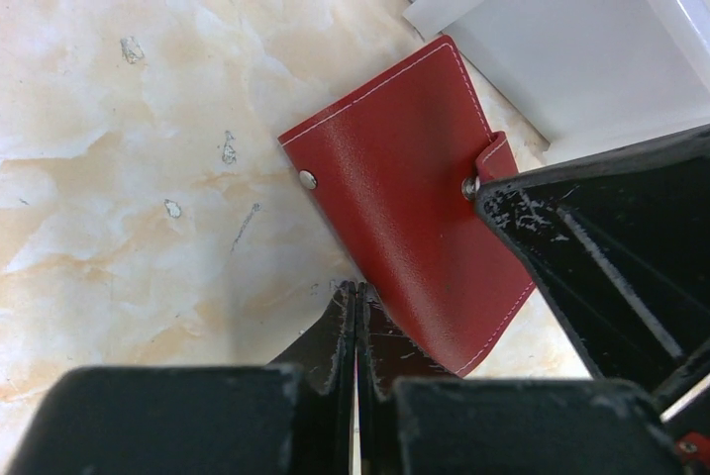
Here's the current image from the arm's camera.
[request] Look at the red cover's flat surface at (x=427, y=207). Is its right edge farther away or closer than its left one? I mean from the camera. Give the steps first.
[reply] Normal (right, down, forward): [0.38, 0.04, -0.92]
Result: Farther away.
